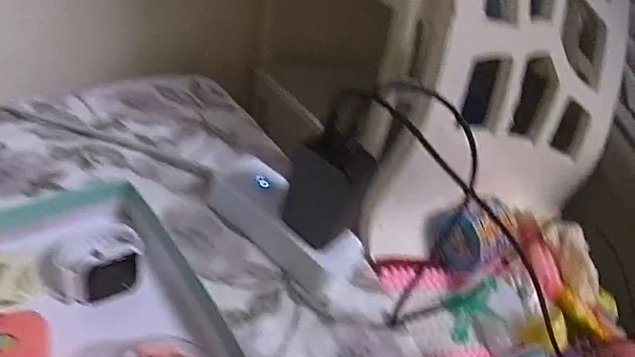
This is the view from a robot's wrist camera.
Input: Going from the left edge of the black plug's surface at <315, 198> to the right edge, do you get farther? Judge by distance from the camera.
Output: Nope.
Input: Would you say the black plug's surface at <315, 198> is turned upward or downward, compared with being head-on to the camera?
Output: Downward.
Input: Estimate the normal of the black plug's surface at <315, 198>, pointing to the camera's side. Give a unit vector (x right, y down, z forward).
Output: x=-0.53, y=0.37, z=-0.76
